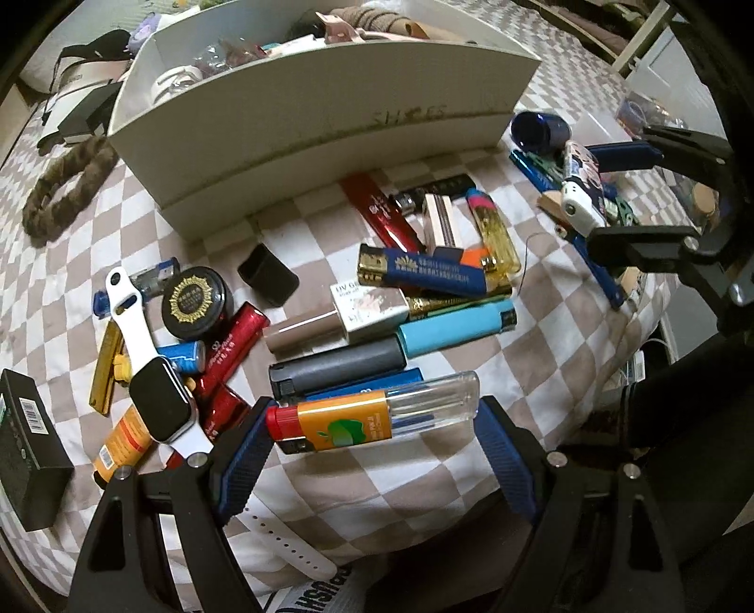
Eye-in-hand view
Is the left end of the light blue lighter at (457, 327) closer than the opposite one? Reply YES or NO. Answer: YES
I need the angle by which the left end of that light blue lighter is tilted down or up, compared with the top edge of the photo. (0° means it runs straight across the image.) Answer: Down by 18 degrees
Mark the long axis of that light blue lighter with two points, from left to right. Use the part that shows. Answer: (400, 346) and (514, 308)
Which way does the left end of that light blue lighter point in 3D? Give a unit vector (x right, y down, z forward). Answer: x=-0.94, y=0.26, z=-0.21
